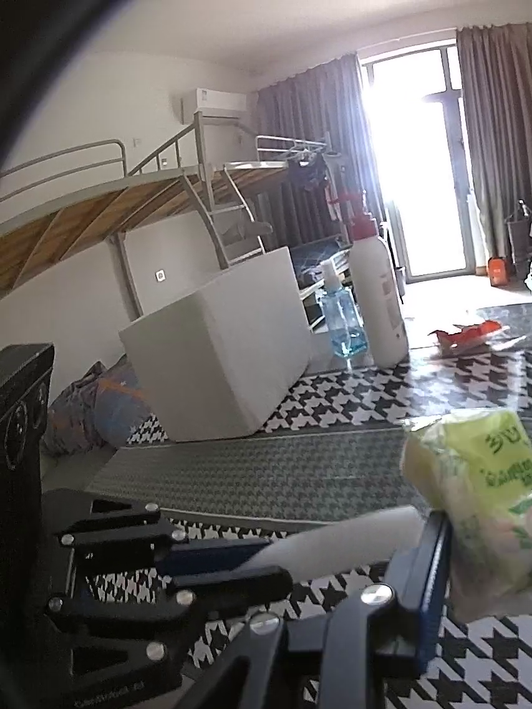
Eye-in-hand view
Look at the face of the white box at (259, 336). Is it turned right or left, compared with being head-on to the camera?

right

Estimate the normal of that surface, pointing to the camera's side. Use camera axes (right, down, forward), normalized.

x=0.78, y=-0.12, z=-0.62

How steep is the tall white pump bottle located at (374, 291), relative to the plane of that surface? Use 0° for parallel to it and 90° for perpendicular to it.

3 deg

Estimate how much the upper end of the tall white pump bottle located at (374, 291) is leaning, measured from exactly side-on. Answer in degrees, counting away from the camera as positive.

-5

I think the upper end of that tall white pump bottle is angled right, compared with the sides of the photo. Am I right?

no

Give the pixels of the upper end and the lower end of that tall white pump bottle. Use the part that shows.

(359, 214) and (392, 368)

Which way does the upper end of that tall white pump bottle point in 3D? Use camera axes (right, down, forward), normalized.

x=-0.34, y=-0.93, z=-0.16

